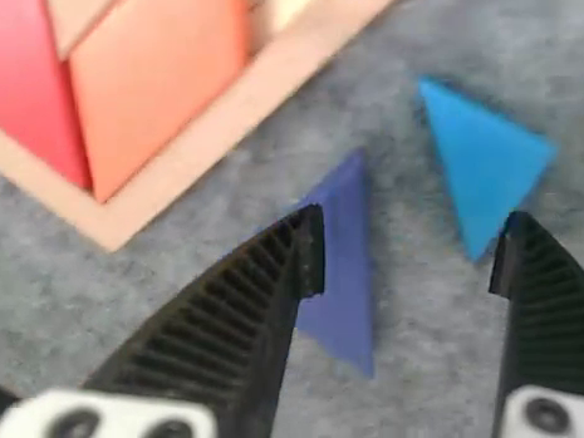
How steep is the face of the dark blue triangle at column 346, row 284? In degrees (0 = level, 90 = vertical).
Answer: 4 degrees
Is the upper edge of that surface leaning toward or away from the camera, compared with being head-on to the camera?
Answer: Toward
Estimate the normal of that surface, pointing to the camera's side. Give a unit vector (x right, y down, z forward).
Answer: x=-0.16, y=0.52, z=-0.84
